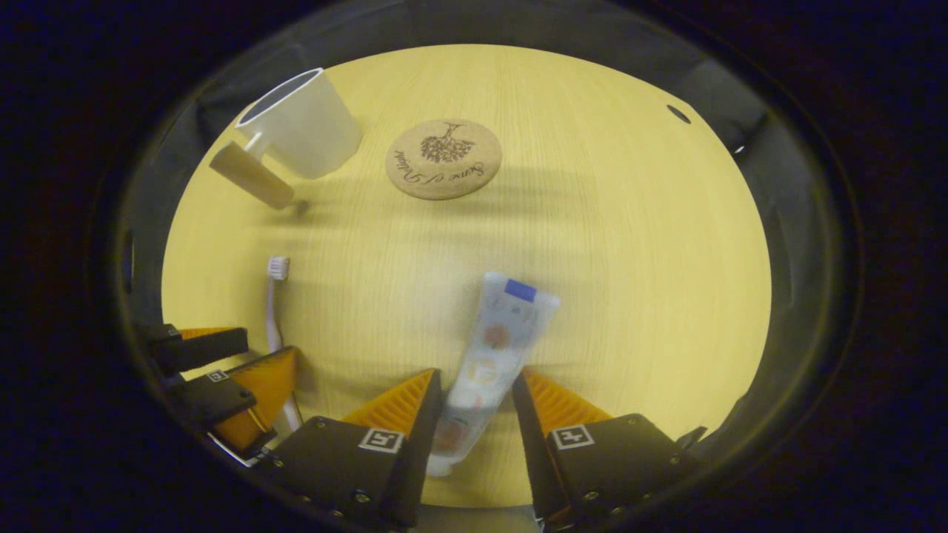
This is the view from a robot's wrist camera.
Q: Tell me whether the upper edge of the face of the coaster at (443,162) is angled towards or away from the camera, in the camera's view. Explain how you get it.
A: Normal (right, down, forward): (0.02, -0.20, -0.98)
Result: Away from the camera.
